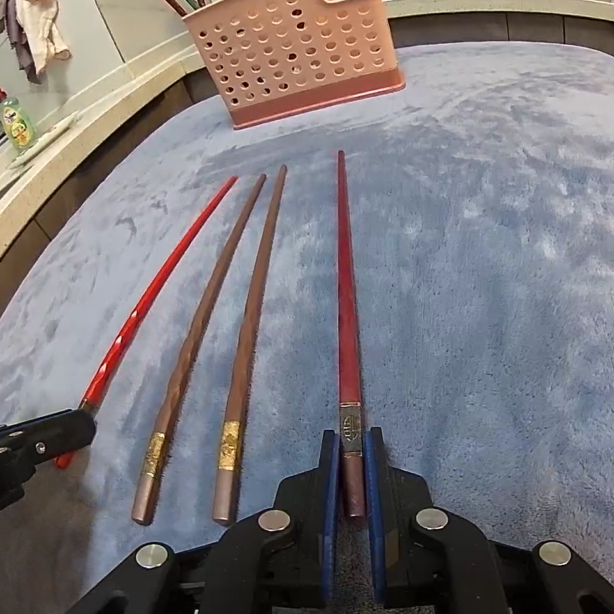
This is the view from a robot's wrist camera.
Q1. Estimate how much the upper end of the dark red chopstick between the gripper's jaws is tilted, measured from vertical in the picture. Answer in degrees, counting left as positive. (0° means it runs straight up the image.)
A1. 2

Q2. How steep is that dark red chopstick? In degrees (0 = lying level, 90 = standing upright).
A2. 3°

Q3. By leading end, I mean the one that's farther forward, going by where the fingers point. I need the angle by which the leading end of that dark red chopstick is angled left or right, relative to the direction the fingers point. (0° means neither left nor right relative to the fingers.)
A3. left by 3°

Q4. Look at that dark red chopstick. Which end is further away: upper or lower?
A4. upper

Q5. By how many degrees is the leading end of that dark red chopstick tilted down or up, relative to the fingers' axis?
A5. up by 36°

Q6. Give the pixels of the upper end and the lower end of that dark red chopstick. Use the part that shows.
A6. (341,150) and (354,519)

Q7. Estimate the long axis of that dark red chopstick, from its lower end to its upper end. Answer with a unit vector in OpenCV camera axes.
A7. (0.04, -0.71, 0.70)

